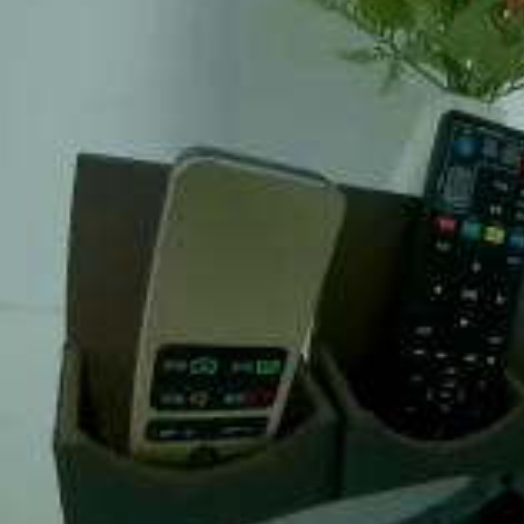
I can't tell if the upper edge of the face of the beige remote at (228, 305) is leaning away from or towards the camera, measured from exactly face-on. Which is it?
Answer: towards the camera
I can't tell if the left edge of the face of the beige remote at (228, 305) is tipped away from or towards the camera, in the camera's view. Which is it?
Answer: towards the camera
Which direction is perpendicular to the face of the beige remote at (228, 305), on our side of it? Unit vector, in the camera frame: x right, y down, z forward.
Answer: [0.21, 0.44, -0.87]
